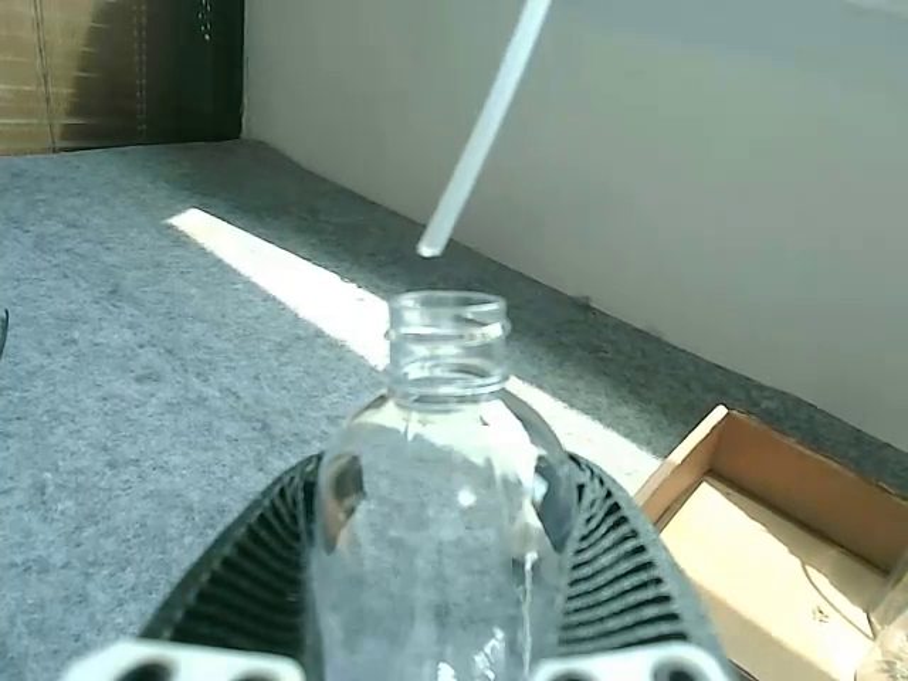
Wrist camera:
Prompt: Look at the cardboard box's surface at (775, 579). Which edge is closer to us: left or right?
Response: Left.

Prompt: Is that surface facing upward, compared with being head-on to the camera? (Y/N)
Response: Y

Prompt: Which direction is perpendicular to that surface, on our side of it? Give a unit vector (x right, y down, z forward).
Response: (0.16, -0.84, -0.52)

